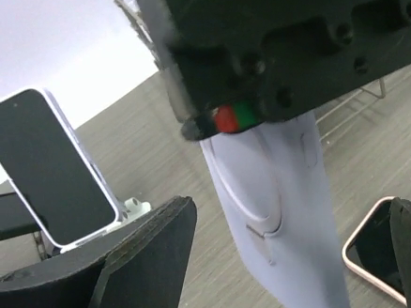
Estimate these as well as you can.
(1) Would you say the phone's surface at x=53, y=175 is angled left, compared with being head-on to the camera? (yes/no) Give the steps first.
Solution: Normal (right, down, forward): (-0.16, 0.15, -0.97)
Result: yes
